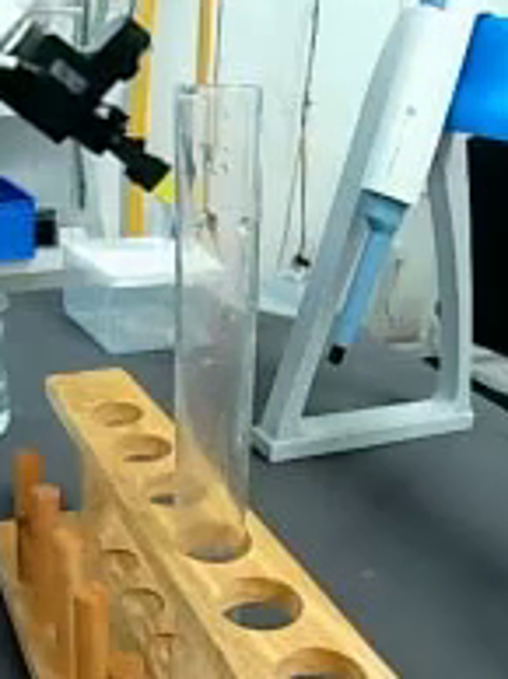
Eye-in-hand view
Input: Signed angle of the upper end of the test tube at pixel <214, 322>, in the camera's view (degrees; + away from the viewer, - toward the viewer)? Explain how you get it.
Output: Ends: upper <217, 85>; lower <208, 561>
Axis, lower to upper (right, down, forward): x=0.04, y=-0.95, z=-0.30
Result: -18
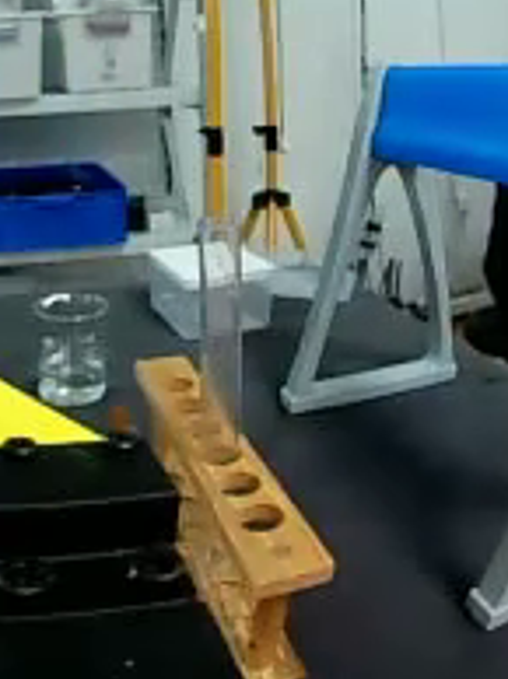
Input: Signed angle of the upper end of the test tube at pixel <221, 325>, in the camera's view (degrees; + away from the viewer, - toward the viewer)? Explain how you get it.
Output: Ends: upper <216, 220>; lower <222, 429>
Axis, lower to upper (right, down, forward): x=-0.04, y=-0.94, z=-0.35
Result: -20
